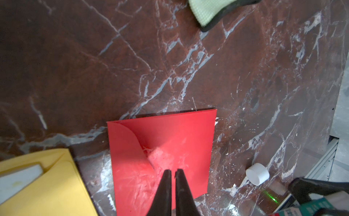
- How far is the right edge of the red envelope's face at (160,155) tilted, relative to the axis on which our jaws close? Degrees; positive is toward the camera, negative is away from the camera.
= -25
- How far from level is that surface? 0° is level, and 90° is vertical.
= 0°
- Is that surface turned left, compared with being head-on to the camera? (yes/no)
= no
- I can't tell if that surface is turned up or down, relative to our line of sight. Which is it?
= down
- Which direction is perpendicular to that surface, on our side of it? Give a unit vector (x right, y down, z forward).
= (0.43, 0.24, -0.87)
